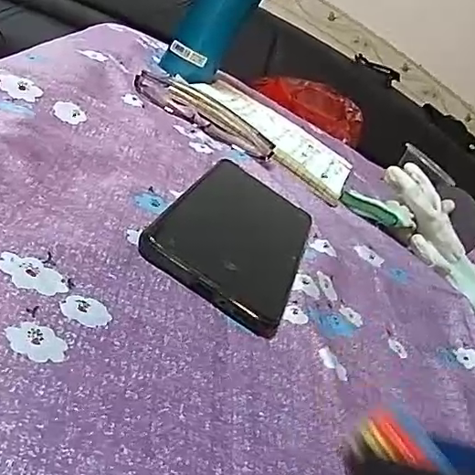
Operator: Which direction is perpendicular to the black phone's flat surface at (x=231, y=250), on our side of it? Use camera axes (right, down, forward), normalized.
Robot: x=0.53, y=-0.74, z=-0.42
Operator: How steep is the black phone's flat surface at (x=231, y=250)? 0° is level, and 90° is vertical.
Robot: 4°
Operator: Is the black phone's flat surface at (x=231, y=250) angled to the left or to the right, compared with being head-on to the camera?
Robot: right
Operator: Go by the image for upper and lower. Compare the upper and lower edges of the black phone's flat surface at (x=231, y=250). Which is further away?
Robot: upper
